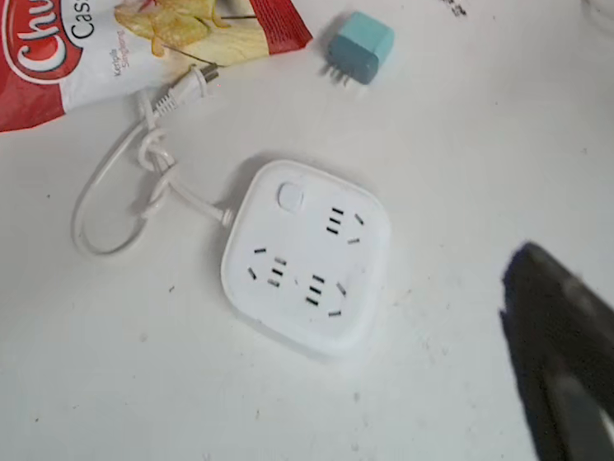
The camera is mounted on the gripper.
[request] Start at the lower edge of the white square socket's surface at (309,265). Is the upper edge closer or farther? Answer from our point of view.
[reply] Farther.
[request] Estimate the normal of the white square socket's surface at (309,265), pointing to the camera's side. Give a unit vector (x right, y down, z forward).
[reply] x=0.01, y=-0.35, z=-0.94
